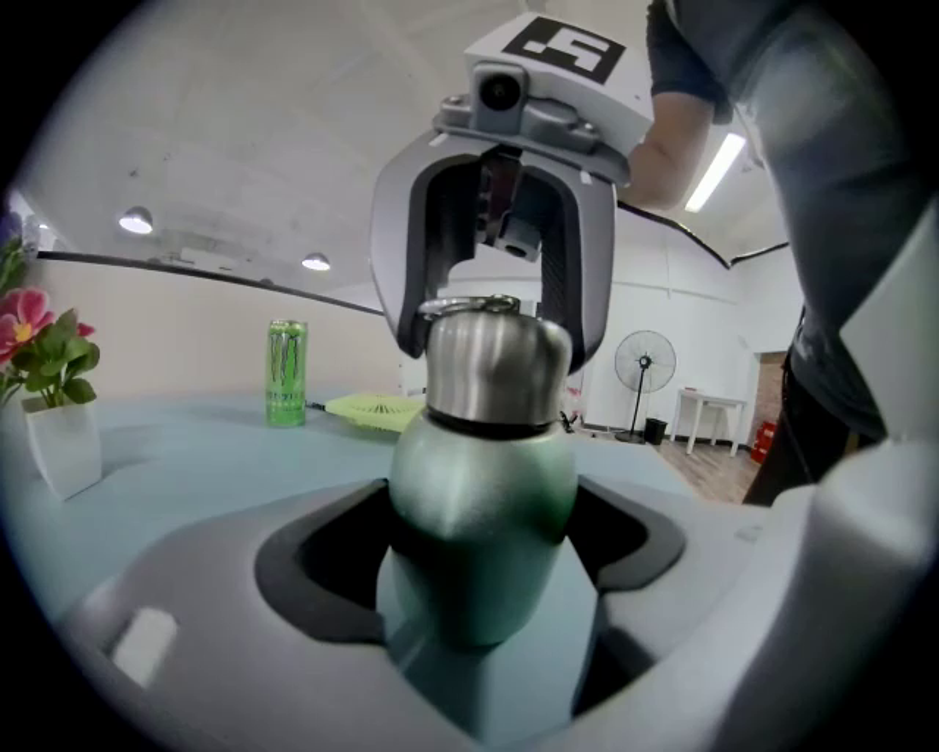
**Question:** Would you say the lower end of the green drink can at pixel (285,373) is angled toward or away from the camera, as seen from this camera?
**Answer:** Away.

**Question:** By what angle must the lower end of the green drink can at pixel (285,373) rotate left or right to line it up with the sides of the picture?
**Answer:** Turn it 2 degrees right.

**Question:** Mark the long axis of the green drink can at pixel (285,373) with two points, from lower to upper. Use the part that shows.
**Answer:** (285,427) and (289,320)

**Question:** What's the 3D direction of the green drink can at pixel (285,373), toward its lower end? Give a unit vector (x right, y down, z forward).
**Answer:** x=-0.15, y=0.98, z=0.11

